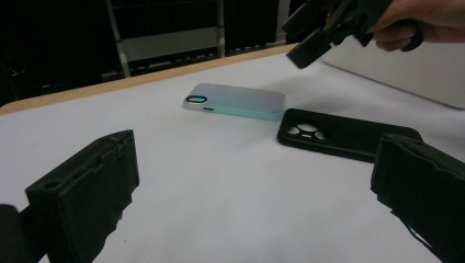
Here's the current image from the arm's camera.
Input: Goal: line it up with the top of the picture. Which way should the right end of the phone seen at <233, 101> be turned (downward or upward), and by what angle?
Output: Turn it up by 6°
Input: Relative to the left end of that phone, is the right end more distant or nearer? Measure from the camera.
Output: Nearer
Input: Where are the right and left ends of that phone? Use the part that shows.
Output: <283, 106> and <184, 95>
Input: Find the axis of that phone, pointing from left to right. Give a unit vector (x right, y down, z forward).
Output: x=0.98, y=0.13, z=-0.15
